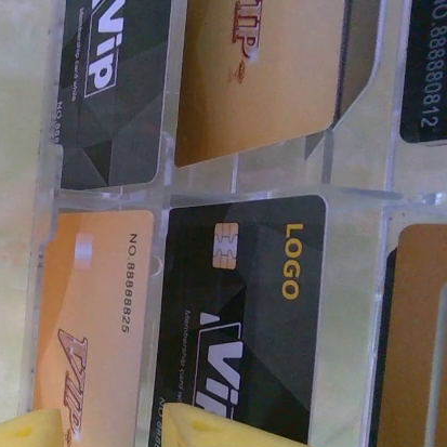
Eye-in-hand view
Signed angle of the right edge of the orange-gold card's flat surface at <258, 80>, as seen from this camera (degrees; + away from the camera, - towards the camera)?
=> -49
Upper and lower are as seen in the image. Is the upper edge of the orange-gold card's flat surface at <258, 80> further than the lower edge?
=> yes
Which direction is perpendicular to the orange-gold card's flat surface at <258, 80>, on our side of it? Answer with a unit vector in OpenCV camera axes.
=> (-0.76, -0.11, -0.64)
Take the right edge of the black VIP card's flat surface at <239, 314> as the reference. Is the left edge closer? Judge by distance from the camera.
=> no
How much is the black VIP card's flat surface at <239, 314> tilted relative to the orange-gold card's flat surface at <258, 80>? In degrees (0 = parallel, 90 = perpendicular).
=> 15 degrees
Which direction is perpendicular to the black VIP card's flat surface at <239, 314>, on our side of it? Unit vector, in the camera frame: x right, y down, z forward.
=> (-0.58, -0.11, -0.81)
